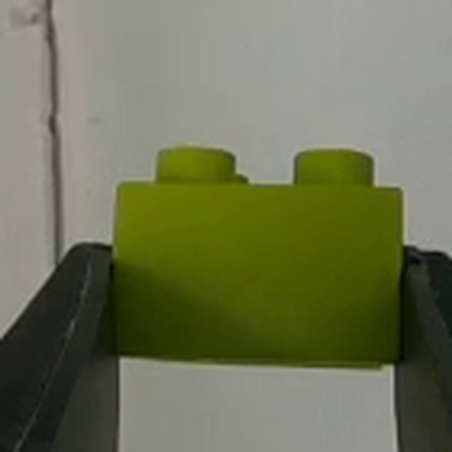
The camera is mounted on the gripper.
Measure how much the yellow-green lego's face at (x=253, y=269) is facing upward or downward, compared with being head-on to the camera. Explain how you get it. Normal (right, down, forward): (-0.11, -0.05, -0.99)
Result: Up by 1°.
